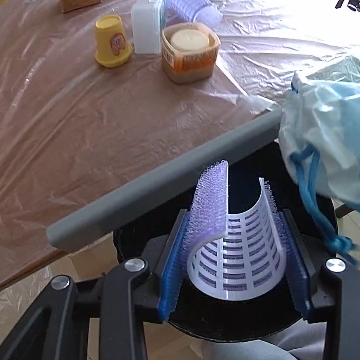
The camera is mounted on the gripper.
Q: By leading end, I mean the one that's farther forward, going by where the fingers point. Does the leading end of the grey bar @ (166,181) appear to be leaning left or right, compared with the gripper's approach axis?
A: right
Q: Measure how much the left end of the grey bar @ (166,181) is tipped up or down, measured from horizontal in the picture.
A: 29 degrees down
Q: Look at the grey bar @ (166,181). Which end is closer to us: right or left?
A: the left end
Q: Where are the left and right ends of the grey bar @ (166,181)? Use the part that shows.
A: (51,247) and (283,116)
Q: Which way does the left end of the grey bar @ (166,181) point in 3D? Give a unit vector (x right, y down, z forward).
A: (-0.85, 0.48, -0.21)
